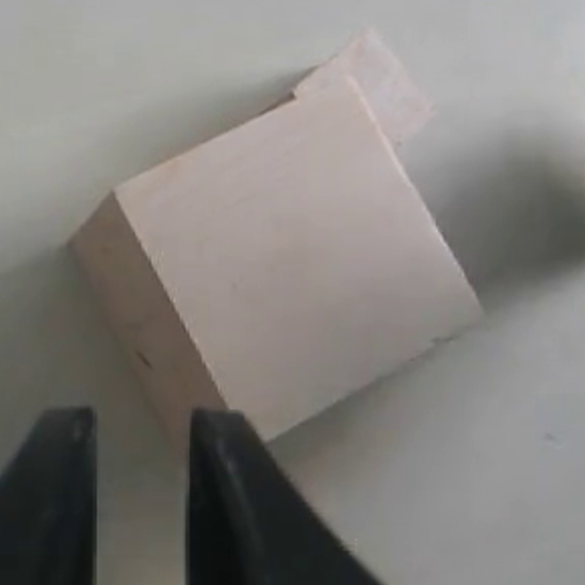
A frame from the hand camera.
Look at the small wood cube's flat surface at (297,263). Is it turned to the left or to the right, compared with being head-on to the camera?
Right.
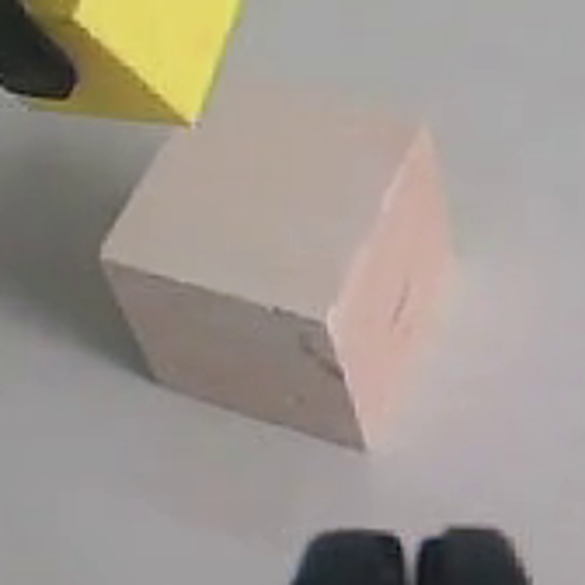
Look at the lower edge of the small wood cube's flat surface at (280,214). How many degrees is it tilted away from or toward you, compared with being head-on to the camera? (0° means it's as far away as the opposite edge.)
Toward by 36°.
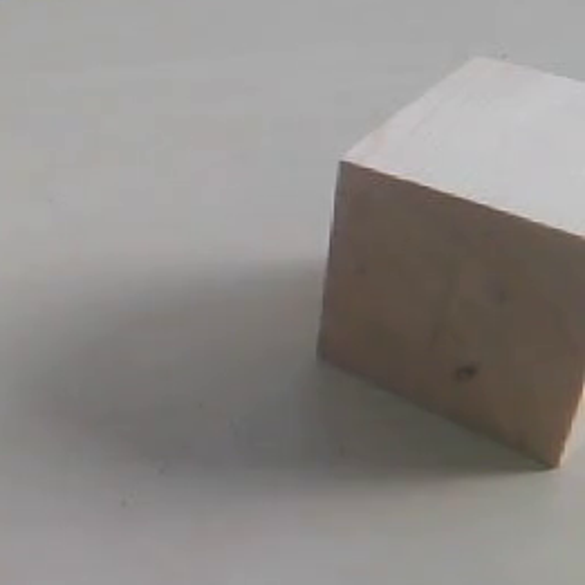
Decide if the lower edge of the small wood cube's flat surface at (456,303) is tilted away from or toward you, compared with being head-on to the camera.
Away.
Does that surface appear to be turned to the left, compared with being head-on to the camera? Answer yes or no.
Yes.
